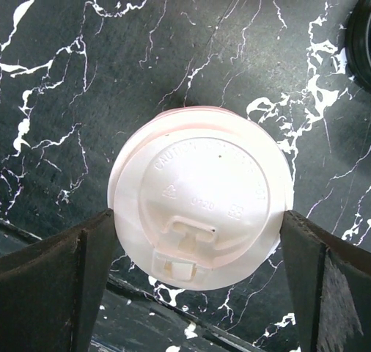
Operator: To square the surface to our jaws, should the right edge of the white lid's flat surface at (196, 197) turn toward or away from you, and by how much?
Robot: 0°
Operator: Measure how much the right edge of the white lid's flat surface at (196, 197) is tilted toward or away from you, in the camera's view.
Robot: toward me by 2°
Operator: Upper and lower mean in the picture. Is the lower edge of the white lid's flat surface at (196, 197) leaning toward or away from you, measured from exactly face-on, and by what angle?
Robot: away from me by 18°
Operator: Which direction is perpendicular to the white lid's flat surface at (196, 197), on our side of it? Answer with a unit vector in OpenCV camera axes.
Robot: (-0.07, 0.25, -0.97)
